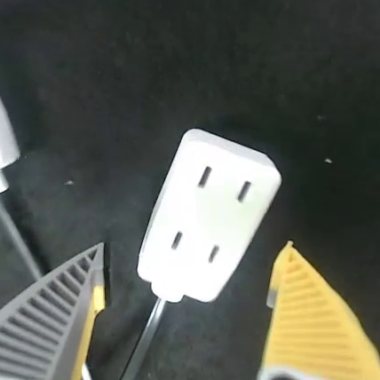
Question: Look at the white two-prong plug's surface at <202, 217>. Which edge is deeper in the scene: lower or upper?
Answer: the lower edge

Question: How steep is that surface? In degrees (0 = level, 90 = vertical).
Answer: 5 degrees

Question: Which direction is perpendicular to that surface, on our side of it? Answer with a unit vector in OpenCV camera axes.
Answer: x=-0.03, y=0.29, z=-0.96

